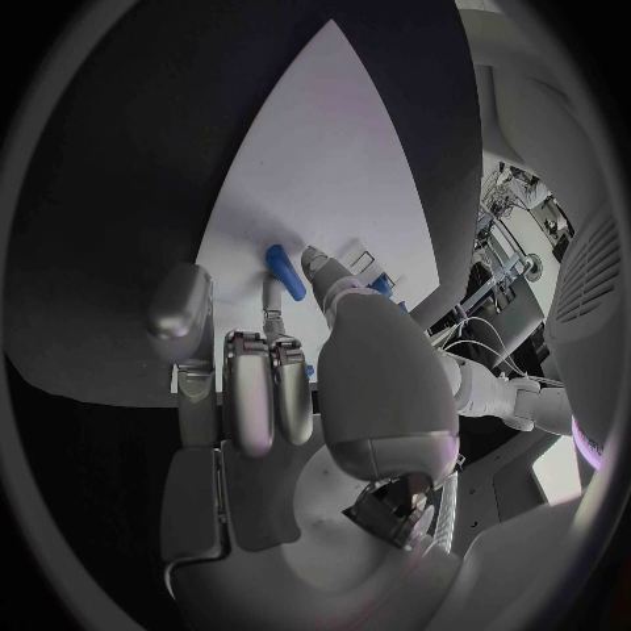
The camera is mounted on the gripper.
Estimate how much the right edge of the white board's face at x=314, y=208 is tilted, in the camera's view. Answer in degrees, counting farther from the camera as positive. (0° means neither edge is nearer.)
24
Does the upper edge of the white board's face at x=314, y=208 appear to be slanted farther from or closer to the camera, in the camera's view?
Closer to the camera.
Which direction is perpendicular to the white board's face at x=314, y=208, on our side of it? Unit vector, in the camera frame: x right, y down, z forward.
[0.35, 0.81, -0.48]
